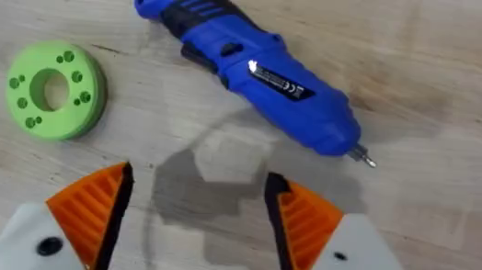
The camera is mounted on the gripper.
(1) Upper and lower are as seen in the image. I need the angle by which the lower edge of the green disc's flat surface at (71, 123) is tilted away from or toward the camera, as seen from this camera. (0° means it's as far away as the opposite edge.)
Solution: Toward by 2 degrees
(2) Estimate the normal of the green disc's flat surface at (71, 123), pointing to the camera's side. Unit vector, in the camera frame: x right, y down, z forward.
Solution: [-0.01, -0.01, -1.00]
